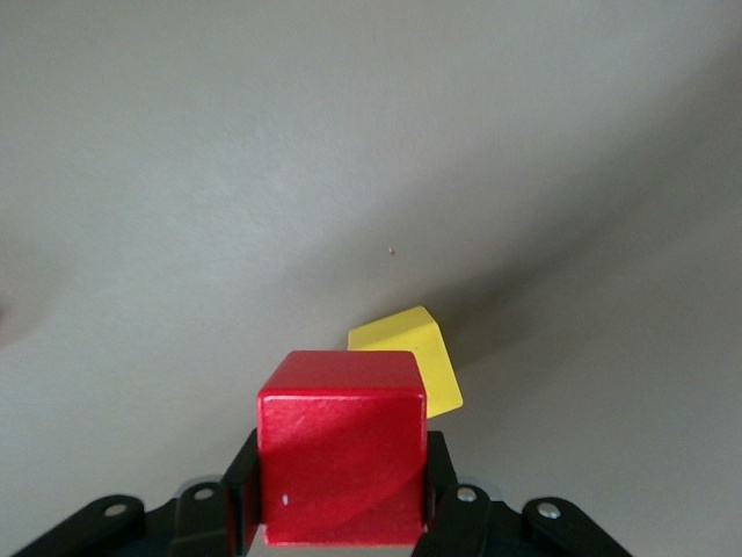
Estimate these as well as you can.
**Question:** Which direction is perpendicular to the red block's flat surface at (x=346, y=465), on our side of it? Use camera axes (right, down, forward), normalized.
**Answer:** x=-0.03, y=0.06, z=-1.00

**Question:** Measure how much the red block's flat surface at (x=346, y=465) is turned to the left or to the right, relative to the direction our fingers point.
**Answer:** 1 degree to the left

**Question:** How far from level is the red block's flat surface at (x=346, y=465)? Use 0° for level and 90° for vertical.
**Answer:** 6 degrees

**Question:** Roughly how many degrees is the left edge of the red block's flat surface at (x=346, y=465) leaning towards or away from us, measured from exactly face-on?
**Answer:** 5 degrees away from us

